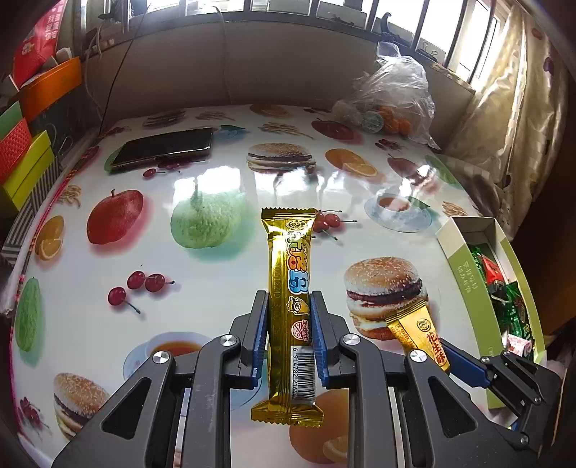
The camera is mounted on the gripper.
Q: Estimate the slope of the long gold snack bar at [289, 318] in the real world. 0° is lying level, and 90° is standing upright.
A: 8°
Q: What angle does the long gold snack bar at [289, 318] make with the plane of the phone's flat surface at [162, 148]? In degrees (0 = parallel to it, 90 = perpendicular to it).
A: 7°
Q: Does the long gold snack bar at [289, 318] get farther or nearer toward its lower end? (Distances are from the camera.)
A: nearer
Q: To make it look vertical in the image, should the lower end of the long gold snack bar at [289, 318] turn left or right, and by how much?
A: turn it left by 1°
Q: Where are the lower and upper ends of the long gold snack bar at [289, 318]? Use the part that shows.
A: [290, 427] and [288, 208]
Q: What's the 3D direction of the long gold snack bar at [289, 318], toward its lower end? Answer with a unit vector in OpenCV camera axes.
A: (0.01, 0.87, -0.49)
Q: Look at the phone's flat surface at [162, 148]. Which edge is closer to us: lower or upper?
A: lower
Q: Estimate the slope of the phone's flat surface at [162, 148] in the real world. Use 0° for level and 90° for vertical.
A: 2°
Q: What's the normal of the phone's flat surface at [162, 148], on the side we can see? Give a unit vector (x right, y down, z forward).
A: (0.11, -0.58, -0.81)
